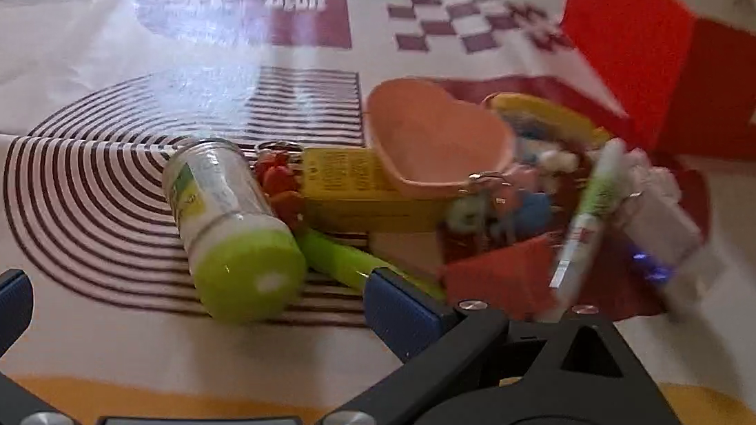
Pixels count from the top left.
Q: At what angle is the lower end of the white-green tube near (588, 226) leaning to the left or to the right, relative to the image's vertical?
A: Left by 20 degrees.
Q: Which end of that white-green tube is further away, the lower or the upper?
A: Upper.
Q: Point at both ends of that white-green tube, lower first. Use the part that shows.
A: (552, 311) and (616, 138)
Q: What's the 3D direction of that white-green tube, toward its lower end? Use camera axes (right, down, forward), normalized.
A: (-0.54, 0.64, -0.55)
